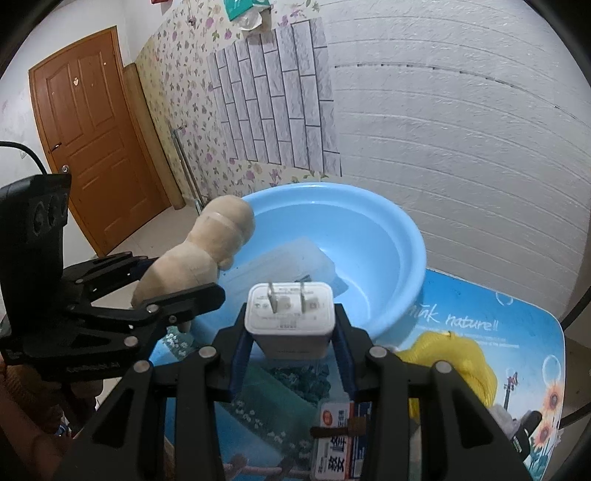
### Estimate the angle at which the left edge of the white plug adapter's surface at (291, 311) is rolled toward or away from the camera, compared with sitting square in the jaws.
5° away

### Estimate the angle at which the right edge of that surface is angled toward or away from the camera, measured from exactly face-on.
5° toward

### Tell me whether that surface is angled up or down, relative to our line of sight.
Up

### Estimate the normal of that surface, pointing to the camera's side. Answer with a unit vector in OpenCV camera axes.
[-0.07, -0.67, -0.74]

